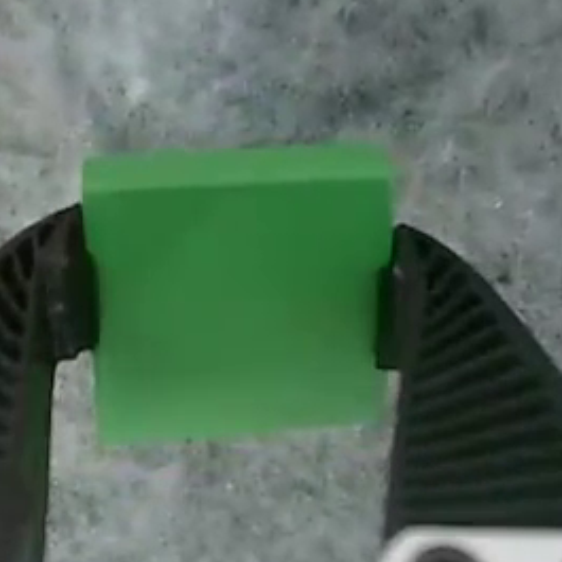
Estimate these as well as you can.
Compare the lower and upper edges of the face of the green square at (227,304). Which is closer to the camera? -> upper
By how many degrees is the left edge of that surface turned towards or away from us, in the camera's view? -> 5 degrees towards
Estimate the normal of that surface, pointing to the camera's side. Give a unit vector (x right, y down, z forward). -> [0.12, 0.52, -0.85]
